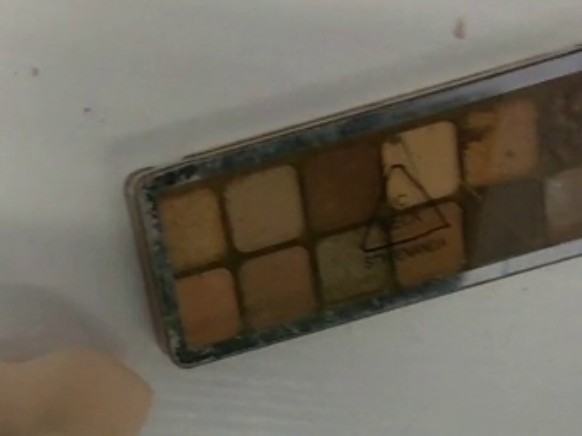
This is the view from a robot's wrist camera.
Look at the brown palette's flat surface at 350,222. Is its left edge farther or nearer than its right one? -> Nearer.
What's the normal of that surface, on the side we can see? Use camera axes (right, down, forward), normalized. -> x=0.42, y=0.09, z=-0.91
